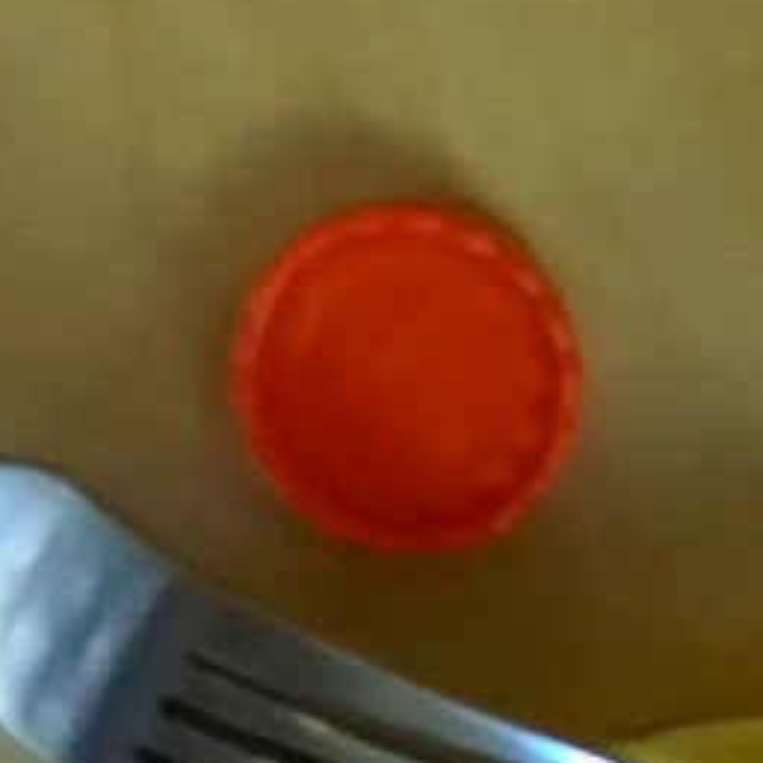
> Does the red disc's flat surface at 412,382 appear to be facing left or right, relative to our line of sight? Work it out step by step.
Normal (right, down, forward): [-0.19, 0.21, -0.96]
Result: Left.
